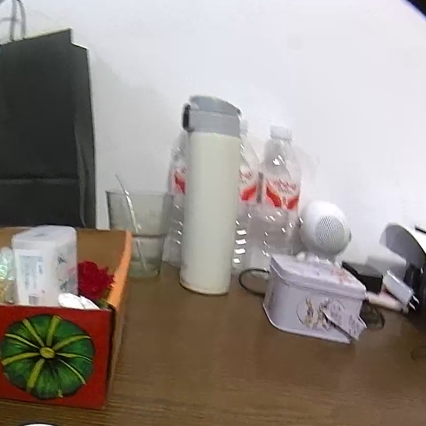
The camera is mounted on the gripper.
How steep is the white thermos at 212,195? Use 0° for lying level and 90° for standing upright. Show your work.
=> Ends: upper 214,96; lower 202,294
Axis, lower to upper (right, down, forward): [0.11, -0.99, -0.12]
Up: [0.11, -0.99, -0.13]
Result: 90 degrees
